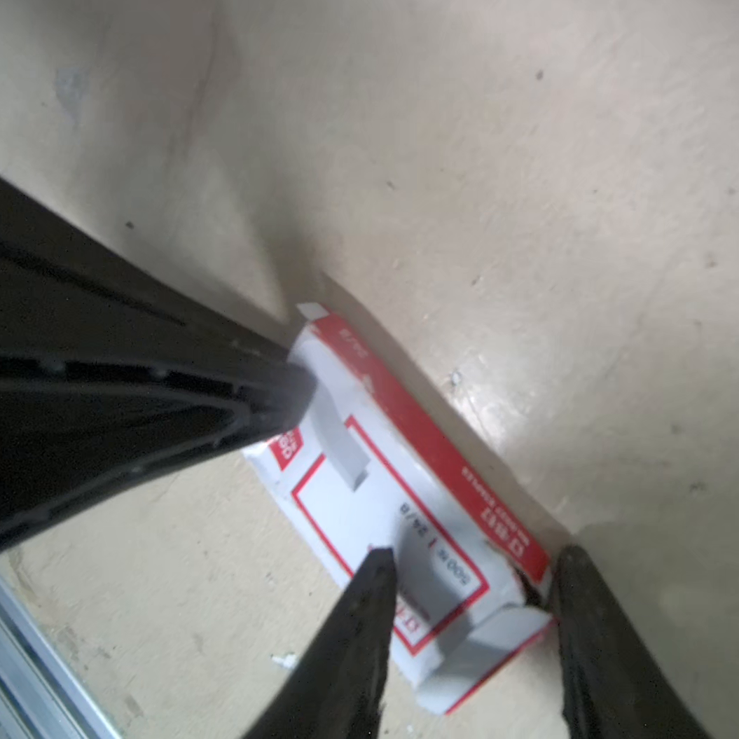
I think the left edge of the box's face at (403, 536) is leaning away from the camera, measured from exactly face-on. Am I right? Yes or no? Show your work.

Normal (right, down, forward): x=-0.54, y=0.16, z=-0.83
Result: yes

